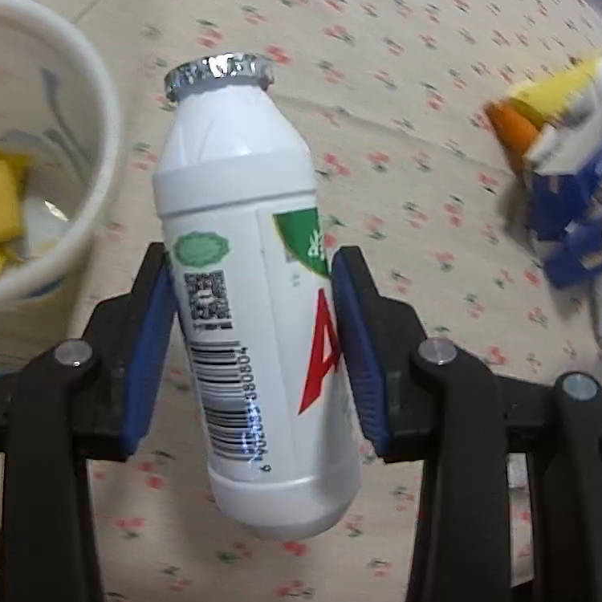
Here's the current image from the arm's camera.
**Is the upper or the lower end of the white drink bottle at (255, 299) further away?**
the lower end

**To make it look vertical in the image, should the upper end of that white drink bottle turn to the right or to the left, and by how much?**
turn it to the right by 11°

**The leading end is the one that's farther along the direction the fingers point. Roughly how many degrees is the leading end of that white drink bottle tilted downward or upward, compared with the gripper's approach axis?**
upward by 65°

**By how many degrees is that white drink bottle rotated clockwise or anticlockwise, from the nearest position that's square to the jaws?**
anticlockwise by 12°

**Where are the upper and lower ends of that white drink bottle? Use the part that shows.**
(211, 55) and (303, 538)

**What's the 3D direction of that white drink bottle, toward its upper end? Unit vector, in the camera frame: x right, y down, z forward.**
x=-0.18, y=-0.97, z=-0.17

